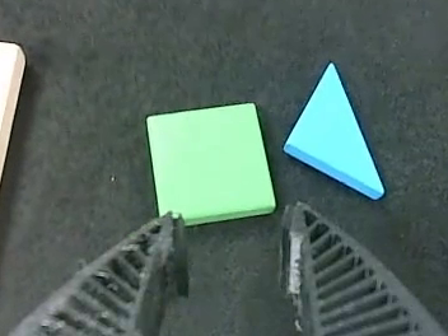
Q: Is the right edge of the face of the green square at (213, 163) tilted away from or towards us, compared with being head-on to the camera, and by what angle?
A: Away by 2°.
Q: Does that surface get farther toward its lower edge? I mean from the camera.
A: Nope.
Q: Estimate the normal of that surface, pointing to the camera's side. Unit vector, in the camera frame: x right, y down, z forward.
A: (0.05, -0.34, -0.94)
